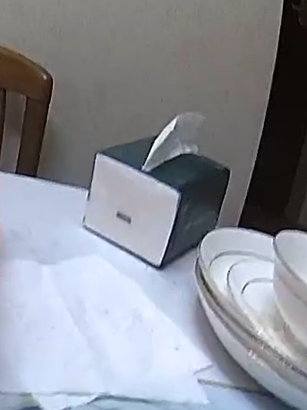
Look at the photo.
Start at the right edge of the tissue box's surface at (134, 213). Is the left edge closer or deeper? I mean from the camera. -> Deeper
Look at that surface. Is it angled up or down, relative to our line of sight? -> Down
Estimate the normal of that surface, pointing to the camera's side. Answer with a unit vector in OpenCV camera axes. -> [-0.42, 0.20, -0.88]
